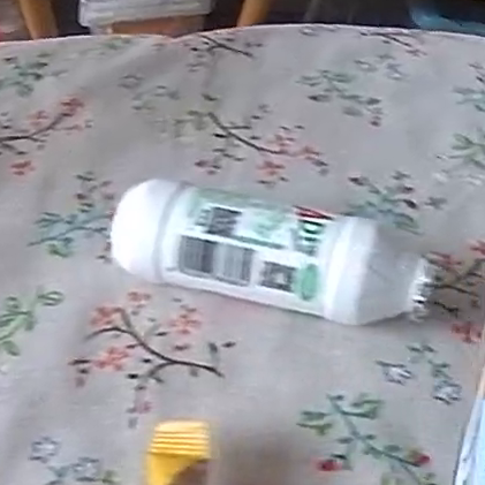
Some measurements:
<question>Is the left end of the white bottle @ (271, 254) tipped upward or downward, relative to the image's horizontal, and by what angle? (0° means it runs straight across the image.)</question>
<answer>Upward by 13°</answer>
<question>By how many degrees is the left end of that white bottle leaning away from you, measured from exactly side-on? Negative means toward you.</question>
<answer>11</answer>
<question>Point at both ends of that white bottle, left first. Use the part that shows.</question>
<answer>(112, 220) and (430, 293)</answer>
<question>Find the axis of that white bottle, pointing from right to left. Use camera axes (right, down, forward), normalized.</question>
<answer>(-0.95, -0.23, 0.23)</answer>
